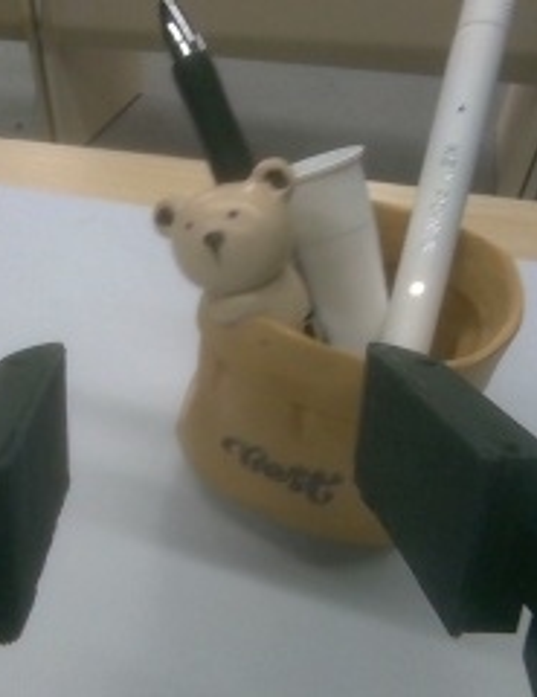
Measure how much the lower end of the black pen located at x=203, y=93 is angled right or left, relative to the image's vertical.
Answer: right by 23°
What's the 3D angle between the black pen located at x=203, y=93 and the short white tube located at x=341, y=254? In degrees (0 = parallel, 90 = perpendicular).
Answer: 13°
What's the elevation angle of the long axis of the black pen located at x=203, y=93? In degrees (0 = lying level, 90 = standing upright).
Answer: 45°
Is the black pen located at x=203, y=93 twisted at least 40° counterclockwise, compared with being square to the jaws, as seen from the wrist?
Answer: no
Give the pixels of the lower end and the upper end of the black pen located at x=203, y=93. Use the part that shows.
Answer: x=240, y=179 and x=162, y=0
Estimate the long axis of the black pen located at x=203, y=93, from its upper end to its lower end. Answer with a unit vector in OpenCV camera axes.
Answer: (0.39, 0.92, 0.10)
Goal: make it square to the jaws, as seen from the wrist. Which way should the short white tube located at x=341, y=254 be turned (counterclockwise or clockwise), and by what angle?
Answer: turn it clockwise by 14°
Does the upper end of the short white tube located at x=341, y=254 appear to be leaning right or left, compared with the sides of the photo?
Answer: left
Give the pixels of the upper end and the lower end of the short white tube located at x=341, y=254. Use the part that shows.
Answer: x=322, y=153 and x=359, y=352
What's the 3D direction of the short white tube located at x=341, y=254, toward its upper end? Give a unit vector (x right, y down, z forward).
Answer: (-0.20, -0.96, -0.21)
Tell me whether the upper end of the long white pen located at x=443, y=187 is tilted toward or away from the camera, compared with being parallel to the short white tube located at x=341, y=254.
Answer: away from the camera
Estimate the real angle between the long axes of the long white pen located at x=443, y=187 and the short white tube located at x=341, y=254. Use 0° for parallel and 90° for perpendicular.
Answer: 29°
